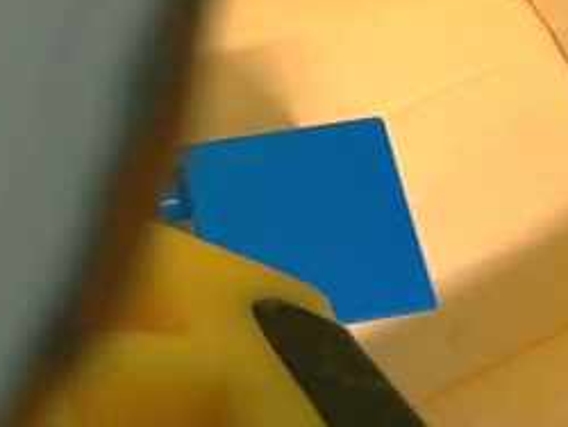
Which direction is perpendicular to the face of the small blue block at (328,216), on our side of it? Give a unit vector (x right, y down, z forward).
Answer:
[0.28, -0.09, -0.96]
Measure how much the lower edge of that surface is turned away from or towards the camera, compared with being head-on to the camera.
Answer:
Towards by 5 degrees
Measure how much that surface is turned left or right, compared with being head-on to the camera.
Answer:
Right by 19 degrees
